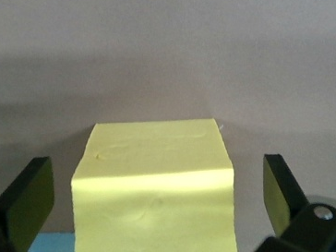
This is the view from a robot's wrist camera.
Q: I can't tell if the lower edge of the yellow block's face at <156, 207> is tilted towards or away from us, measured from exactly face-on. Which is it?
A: away from us
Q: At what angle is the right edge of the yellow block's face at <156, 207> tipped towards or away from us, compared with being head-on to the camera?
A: 3° away from us
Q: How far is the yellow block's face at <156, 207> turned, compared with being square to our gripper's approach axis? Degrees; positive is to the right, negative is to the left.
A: 6
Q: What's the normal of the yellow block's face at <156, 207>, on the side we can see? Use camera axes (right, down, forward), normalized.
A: [0.07, 0.19, -0.98]
